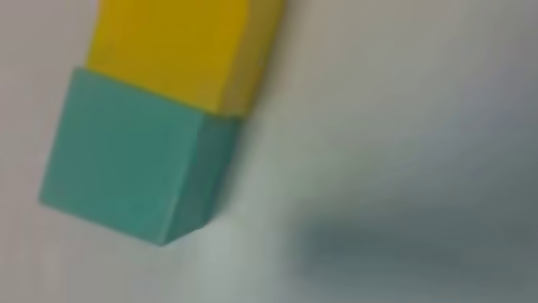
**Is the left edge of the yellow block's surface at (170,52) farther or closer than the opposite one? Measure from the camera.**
farther

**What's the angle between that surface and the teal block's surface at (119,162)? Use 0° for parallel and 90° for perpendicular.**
3°

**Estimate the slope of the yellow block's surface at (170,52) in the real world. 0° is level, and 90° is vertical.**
2°

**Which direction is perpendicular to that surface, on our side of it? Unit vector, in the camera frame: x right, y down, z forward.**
(-0.17, -0.05, -0.98)

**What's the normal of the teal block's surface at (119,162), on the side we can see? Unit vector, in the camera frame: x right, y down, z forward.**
(-0.20, -0.01, -0.98)

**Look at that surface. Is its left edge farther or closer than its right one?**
farther

